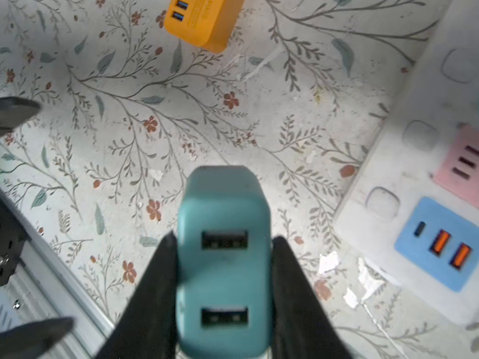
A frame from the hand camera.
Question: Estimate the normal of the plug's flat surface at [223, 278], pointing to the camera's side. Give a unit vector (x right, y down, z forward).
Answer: x=0.07, y=0.18, z=-0.98

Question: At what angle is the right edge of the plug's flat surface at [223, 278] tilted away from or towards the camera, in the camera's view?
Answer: 1° away from the camera

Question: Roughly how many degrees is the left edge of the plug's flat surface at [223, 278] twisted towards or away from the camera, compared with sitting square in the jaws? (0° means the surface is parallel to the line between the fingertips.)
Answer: 1° towards the camera

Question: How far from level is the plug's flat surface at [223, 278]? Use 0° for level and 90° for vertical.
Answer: 29°

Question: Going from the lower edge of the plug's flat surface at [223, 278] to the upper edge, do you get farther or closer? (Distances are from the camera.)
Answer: Closer

